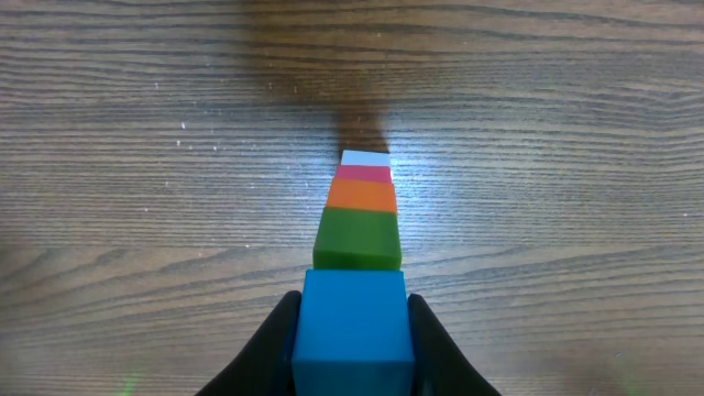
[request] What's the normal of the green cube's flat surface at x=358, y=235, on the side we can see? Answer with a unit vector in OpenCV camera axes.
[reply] [0.06, -0.88, -0.47]
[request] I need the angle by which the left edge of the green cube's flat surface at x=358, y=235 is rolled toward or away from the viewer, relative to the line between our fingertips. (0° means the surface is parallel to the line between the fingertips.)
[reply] toward by 2 degrees
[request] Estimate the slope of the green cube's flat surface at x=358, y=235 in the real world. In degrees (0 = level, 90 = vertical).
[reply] 87 degrees
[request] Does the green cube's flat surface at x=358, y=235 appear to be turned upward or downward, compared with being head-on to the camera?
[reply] up
